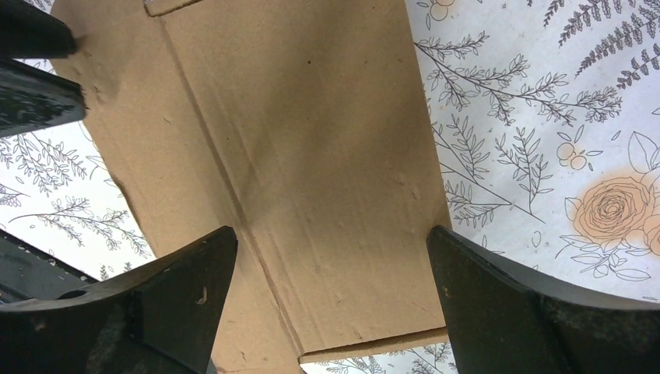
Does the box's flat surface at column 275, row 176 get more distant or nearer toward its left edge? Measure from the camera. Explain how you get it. Normal (right, down, forward): (-0.08, 0.34, -0.94)
Result: More distant.
